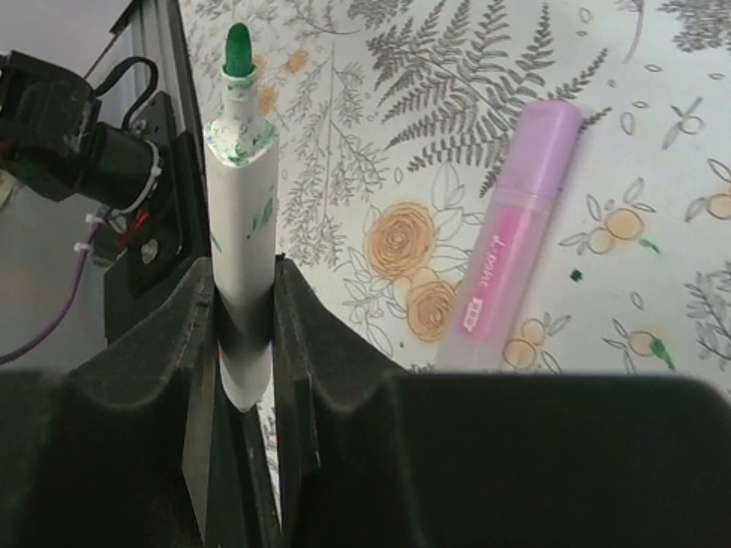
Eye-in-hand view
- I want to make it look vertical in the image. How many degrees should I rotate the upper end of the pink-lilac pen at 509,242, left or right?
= turn it 19° left
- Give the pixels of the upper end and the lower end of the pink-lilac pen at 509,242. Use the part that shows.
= 557,100 and 461,379
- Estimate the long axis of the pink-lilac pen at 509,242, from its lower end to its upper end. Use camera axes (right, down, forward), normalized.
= x=0.35, y=-0.94, z=0.00
